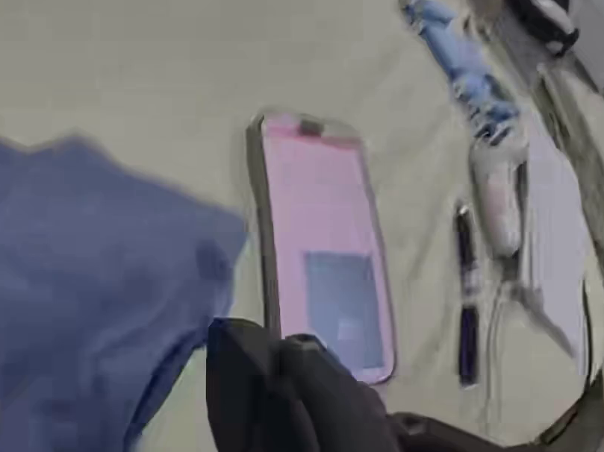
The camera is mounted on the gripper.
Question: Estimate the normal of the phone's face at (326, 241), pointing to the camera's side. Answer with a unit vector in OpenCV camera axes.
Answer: [0.56, -0.39, -0.73]

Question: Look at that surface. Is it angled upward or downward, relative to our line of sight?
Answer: Upward.

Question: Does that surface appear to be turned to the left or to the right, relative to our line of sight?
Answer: To the right.

